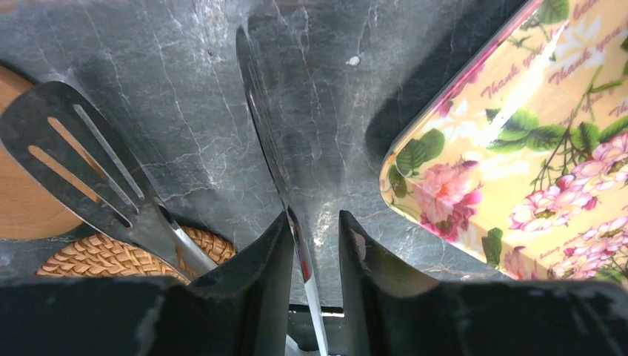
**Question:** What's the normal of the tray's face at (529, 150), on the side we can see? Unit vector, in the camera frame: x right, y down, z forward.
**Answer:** [0.04, 0.60, -0.80]

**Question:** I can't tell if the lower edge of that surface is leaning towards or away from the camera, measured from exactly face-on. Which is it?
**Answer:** Away

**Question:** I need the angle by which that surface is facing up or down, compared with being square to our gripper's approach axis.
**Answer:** 13° up

